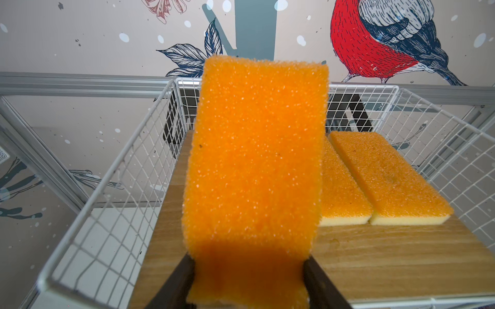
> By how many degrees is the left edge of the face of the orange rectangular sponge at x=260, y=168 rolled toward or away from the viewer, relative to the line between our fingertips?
0 deg.
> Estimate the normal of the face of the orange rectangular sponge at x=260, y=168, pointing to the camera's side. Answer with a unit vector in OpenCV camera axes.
[0.02, -0.12, -0.99]
